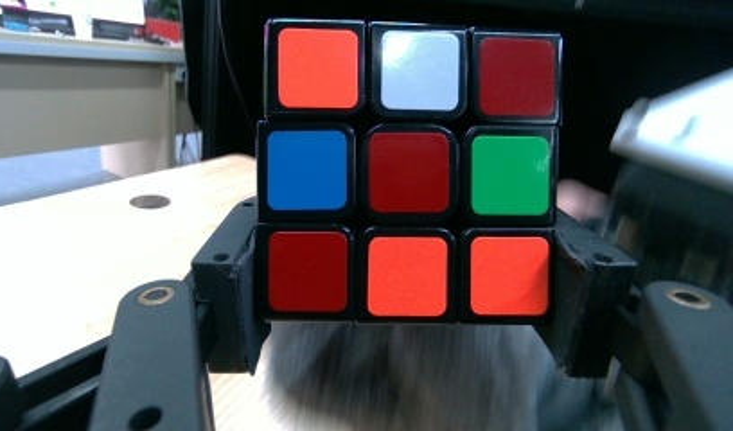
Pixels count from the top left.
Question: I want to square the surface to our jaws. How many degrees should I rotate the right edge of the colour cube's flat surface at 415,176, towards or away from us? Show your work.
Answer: Normal (right, down, forward): [0.04, 0.08, -1.00]
Line between the fingertips: [1.00, 0.00, 0.04]
Result: 0°

